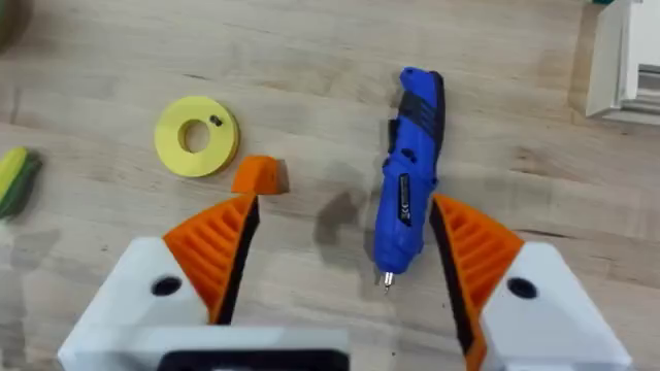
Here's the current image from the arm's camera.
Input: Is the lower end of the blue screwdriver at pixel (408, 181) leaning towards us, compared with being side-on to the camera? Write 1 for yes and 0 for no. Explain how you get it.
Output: Ends: lower (387, 292); upper (429, 69)
Axis, upper to lower (right, down, forward): (-0.20, 0.98, -0.08)
Result: 1
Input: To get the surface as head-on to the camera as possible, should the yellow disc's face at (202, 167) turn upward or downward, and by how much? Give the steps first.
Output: Normal (right, down, forward): (-0.11, -0.05, -0.99)
Result: Turn it 6° downward
